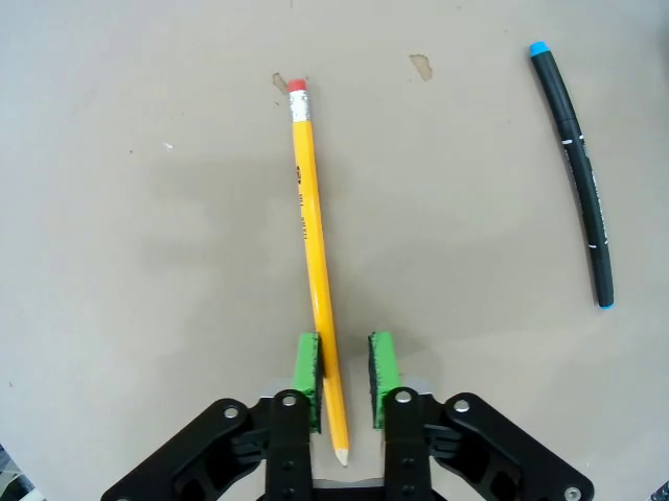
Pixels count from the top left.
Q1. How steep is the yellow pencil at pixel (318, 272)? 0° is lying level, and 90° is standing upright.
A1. 2 degrees

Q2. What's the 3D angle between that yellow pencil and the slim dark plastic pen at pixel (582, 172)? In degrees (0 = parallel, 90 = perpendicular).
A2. 15 degrees

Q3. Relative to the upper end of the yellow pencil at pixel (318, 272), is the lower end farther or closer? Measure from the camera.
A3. farther

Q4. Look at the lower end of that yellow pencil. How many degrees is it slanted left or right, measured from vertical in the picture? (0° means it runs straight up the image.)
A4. 7 degrees right

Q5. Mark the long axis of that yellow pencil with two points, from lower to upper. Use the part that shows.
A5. (345, 465) and (295, 80)

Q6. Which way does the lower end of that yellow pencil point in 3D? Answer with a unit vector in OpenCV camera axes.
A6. (0.12, 0.98, 0.16)

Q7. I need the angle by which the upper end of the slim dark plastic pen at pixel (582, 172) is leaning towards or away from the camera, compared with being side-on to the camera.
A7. 12 degrees towards the camera

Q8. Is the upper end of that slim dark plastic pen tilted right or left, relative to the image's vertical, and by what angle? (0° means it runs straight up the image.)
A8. 15 degrees left

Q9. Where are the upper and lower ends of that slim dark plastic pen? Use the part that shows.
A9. (536, 42) and (606, 308)

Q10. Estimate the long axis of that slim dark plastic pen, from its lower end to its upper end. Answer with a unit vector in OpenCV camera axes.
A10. (-0.37, -0.91, -0.18)

